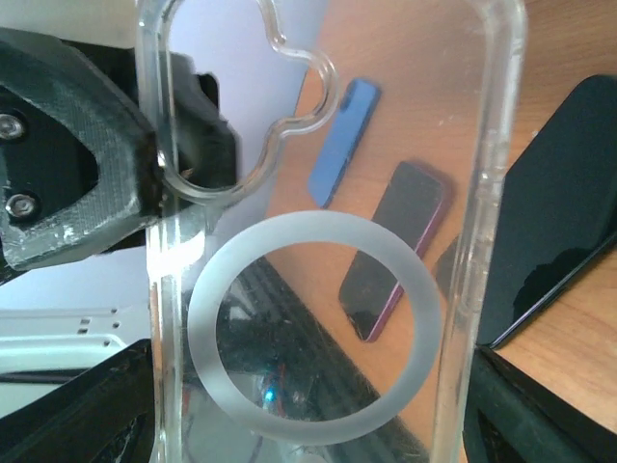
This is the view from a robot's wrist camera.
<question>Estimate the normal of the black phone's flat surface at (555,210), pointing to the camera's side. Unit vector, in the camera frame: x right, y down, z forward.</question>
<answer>[-0.89, -0.19, -0.41]</answer>
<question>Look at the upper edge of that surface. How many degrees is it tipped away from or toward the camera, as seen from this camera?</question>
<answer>15° away.</answer>
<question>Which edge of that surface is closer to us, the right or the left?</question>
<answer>Right.</answer>
